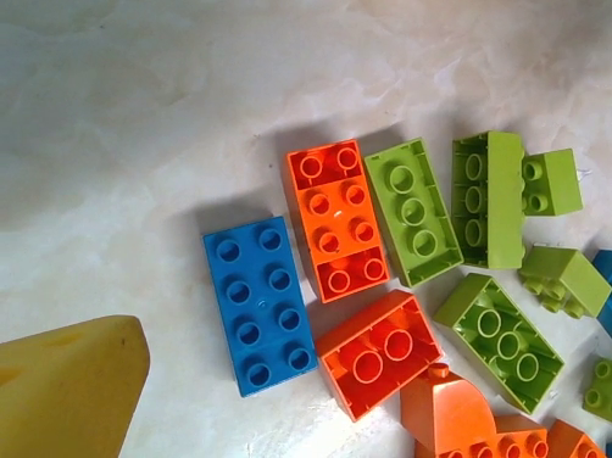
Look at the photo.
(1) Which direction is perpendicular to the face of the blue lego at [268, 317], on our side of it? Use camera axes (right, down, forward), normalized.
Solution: [0.27, 0.01, -0.96]
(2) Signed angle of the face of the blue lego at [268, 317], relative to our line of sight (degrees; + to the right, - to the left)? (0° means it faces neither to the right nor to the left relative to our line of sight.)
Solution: 12
